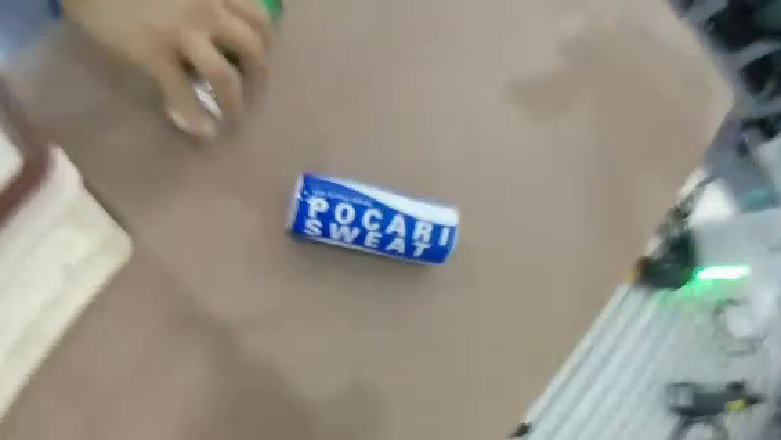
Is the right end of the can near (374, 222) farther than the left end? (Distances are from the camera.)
yes
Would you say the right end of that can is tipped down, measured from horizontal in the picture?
yes
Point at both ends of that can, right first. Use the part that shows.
(457, 242) and (291, 204)
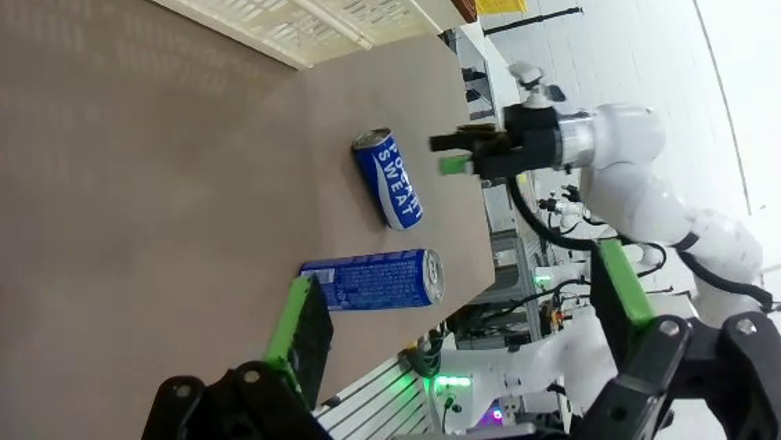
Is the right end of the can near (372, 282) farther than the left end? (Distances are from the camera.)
no
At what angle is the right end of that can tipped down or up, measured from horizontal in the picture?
up by 2°
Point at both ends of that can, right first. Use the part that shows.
(443, 278) and (301, 283)
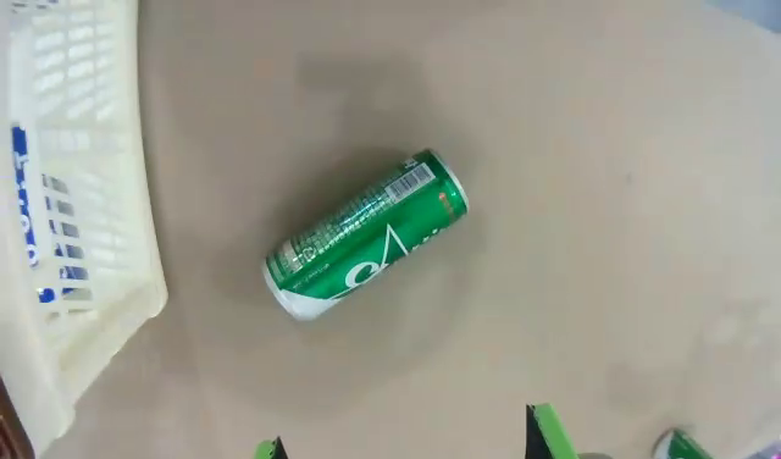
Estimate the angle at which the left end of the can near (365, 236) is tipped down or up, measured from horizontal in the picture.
down by 35°
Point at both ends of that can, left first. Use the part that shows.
(276, 299) and (455, 176)
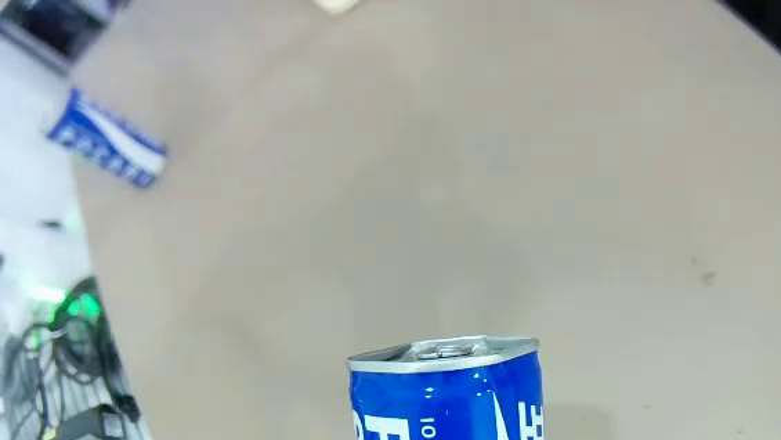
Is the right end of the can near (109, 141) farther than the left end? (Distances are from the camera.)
yes
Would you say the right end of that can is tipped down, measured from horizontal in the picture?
yes
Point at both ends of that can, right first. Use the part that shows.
(160, 173) and (58, 110)
